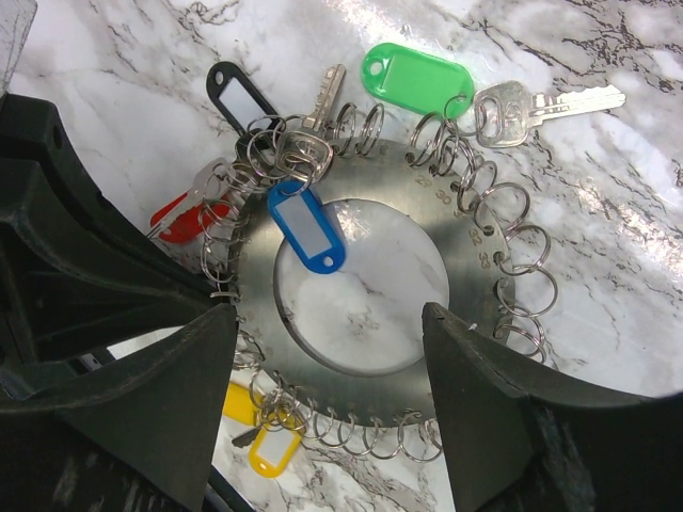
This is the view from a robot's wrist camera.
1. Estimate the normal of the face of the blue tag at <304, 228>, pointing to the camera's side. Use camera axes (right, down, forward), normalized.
(-0.18, 0.32, -0.93)
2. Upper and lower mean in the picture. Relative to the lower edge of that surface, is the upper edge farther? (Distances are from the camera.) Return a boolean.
False
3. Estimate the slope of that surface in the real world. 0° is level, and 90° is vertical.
12°
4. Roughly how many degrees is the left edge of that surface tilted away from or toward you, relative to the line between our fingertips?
Away by 10°
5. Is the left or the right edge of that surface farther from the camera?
Left
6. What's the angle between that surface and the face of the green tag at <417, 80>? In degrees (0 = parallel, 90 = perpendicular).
13°
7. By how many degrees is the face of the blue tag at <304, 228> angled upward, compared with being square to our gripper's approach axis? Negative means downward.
30
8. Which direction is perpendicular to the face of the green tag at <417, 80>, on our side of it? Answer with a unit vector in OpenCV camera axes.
(-0.34, 0.17, -0.93)
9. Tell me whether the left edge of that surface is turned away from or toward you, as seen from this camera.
Away
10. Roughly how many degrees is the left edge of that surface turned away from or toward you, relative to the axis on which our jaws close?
Away by 19°
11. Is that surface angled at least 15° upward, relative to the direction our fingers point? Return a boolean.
True
